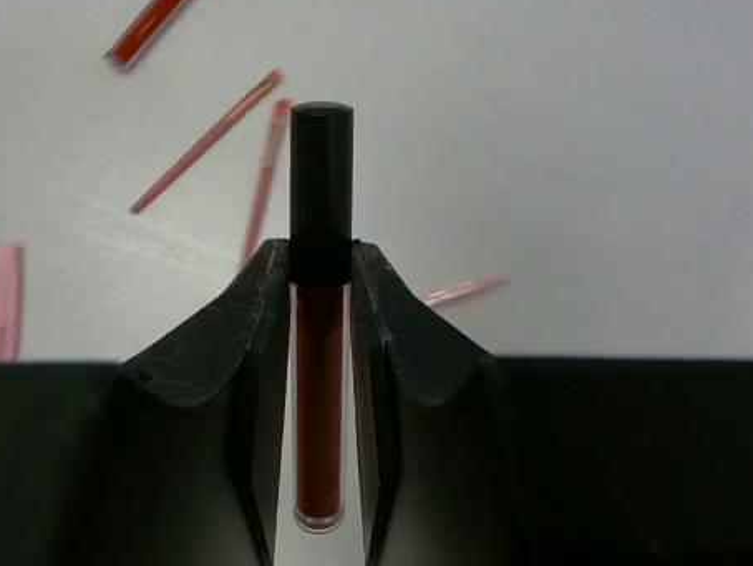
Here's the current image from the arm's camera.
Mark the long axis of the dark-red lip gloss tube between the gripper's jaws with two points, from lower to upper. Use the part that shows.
(x=320, y=531) and (x=317, y=103)

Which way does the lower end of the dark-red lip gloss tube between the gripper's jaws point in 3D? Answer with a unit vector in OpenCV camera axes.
(-0.01, 0.96, 0.28)

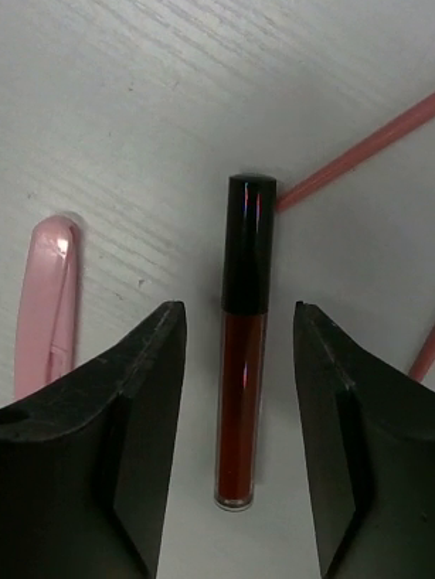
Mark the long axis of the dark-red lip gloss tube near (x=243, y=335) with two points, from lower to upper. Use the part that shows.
(x=232, y=509) and (x=253, y=175)

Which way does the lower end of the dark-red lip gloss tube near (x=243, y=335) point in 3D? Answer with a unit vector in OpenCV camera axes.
(-0.04, 0.93, 0.36)

